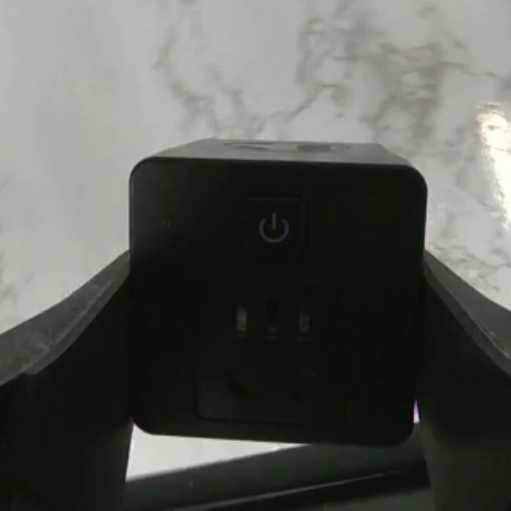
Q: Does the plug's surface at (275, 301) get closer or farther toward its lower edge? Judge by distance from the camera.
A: farther
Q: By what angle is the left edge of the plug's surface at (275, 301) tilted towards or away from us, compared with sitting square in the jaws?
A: 2° away
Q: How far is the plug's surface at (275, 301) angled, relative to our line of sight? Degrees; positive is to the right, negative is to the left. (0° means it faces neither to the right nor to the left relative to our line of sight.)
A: -3
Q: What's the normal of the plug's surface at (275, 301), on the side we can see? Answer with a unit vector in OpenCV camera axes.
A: (-0.08, 0.17, -0.98)
